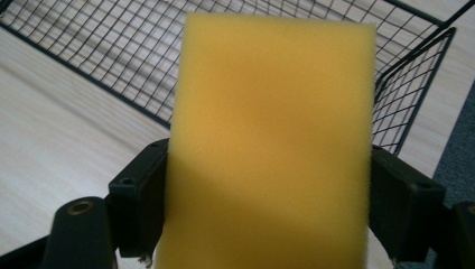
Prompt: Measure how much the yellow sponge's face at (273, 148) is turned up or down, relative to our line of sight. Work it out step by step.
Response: Normal (right, down, forward): x=-0.05, y=-0.07, z=-1.00
Result: Up by 1 deg.

